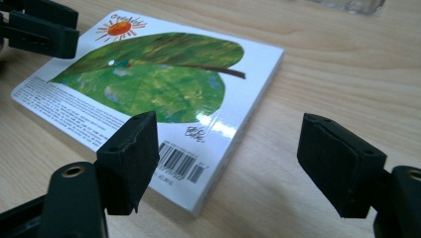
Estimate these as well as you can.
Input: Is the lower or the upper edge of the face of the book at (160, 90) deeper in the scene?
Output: upper
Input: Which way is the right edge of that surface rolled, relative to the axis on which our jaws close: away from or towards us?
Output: towards
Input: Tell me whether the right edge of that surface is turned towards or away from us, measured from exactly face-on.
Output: towards
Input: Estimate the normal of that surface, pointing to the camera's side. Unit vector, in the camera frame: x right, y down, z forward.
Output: [-0.14, -0.52, -0.84]
